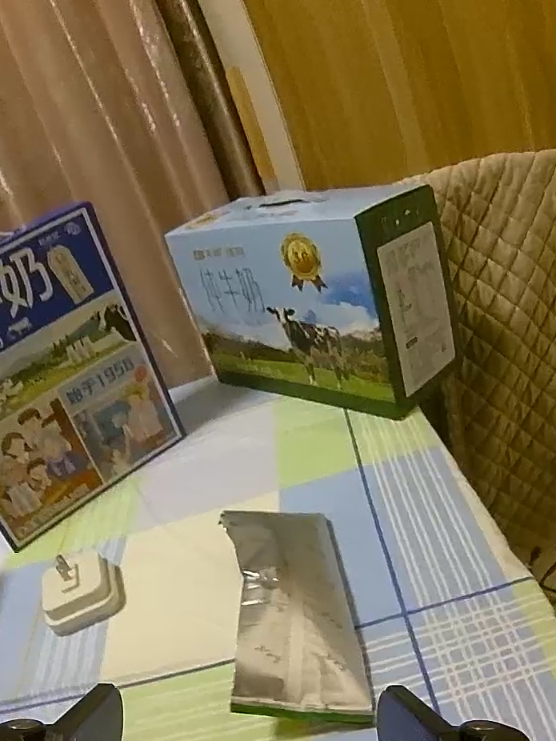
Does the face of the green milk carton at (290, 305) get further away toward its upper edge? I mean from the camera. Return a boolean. False
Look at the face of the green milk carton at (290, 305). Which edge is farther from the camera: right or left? Left.
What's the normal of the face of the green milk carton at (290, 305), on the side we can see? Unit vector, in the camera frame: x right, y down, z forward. x=-0.67, y=0.47, z=-0.58
